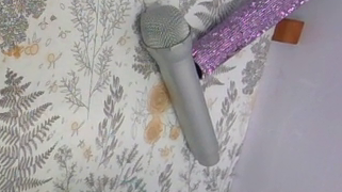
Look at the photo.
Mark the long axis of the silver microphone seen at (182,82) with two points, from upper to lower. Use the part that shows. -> (156,4) and (210,165)
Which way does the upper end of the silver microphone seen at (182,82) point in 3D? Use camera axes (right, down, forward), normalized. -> [-0.21, -0.69, -0.69]
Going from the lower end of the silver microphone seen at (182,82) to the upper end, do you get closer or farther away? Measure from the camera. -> Closer
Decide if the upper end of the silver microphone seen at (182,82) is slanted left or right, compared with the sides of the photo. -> Left
